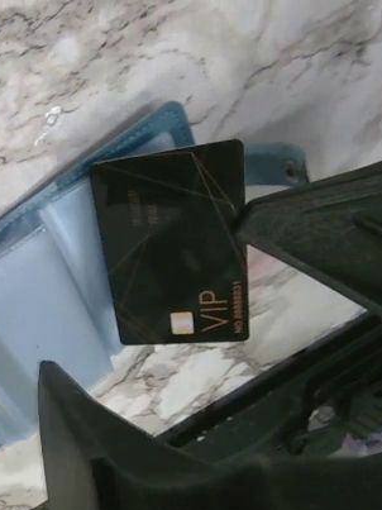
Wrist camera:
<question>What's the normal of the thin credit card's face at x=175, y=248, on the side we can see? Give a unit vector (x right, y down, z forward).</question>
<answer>x=-0.08, y=0.43, z=-0.90</answer>
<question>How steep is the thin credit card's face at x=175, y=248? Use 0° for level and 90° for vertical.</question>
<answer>47°</answer>
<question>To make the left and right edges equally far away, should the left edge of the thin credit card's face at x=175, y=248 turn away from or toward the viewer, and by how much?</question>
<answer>turn it 6° toward the viewer</answer>
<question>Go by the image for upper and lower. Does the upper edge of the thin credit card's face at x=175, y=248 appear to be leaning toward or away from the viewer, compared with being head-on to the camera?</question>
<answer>toward the viewer</answer>
